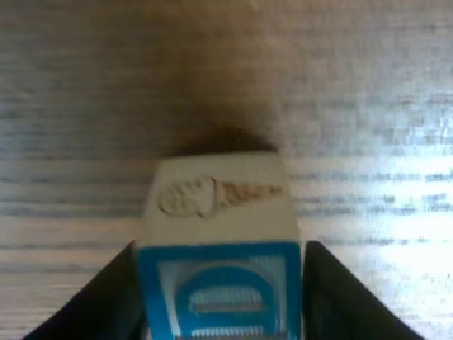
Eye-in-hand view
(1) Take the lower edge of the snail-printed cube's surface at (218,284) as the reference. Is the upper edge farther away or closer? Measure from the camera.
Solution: closer
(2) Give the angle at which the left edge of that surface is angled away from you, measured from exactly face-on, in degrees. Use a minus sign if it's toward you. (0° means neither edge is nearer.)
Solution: 1
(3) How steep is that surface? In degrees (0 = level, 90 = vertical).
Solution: 7 degrees
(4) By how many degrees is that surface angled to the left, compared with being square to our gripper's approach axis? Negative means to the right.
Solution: -1
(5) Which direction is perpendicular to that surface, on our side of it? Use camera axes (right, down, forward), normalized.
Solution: (0.01, 0.43, -0.90)
